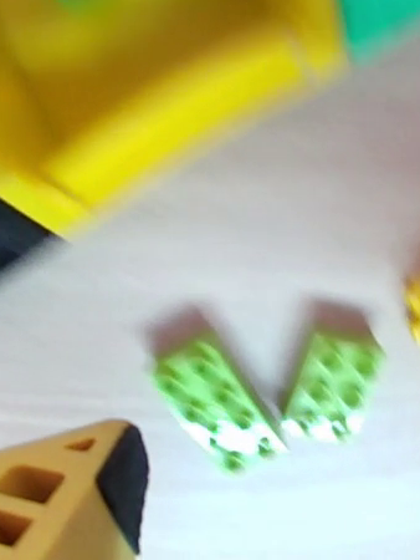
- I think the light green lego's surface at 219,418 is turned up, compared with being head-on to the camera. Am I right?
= no
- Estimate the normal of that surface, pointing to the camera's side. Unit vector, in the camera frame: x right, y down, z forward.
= x=-0.01, y=0.33, z=-0.95
